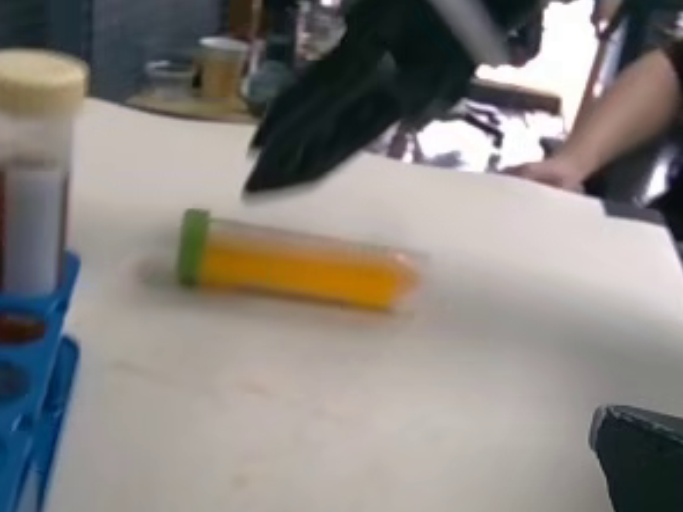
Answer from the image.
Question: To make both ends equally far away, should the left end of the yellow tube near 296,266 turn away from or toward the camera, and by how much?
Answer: turn it away from the camera by 6 degrees

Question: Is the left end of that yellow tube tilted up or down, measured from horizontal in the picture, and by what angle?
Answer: up by 9 degrees

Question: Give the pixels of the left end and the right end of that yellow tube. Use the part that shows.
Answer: 179,246 and 417,286

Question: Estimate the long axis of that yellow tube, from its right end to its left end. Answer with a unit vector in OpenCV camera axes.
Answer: [-0.97, -0.17, -0.16]

